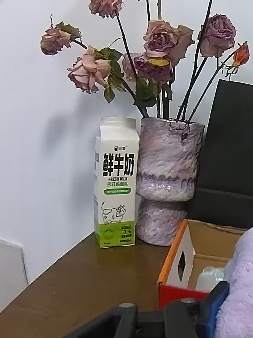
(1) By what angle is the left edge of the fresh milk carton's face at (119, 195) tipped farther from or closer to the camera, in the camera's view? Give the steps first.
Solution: Normal (right, down, forward): x=0.23, y=0.17, z=-0.96
Result: 12 degrees closer
